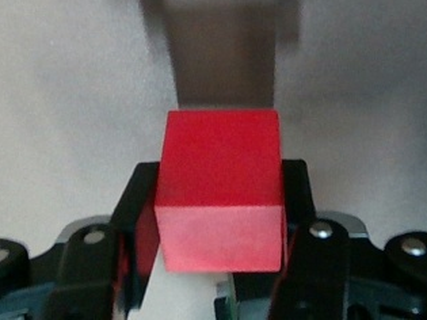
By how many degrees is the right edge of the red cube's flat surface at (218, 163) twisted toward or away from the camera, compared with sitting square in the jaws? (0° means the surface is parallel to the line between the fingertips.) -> 1° toward
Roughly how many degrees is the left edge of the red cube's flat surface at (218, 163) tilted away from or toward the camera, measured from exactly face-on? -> 5° away
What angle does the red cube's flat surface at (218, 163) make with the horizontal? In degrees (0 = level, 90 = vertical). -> 87°
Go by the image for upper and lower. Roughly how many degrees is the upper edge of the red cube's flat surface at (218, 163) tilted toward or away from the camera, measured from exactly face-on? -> 35° away
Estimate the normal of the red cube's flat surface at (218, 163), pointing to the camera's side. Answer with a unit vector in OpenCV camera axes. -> [-0.07, -0.58, -0.81]
